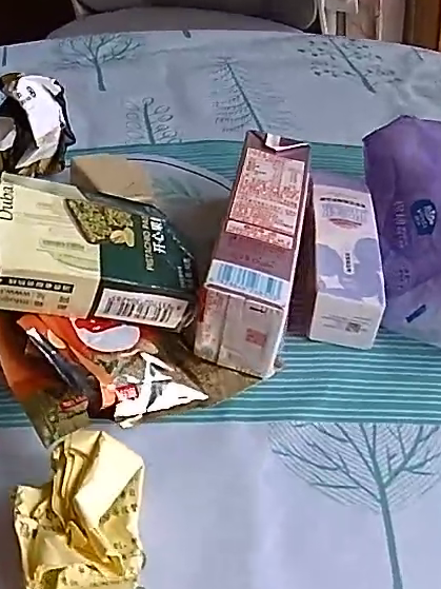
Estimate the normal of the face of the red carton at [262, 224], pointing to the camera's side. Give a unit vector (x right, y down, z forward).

[0.12, -0.68, -0.73]

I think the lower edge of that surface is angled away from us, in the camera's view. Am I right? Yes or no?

no

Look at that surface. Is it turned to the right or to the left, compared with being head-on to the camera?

to the right

